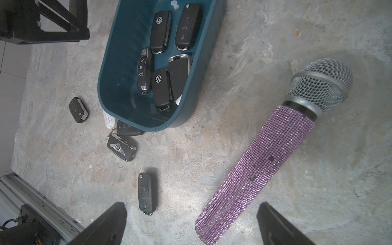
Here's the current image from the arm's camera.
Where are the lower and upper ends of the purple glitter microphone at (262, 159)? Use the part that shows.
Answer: (199, 238) and (340, 61)
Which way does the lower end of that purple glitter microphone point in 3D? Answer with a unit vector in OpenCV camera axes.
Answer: x=-0.54, y=0.82, z=0.18
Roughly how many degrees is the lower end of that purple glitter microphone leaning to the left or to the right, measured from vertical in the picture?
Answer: 39° left.
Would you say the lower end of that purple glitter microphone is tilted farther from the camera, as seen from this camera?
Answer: Yes.
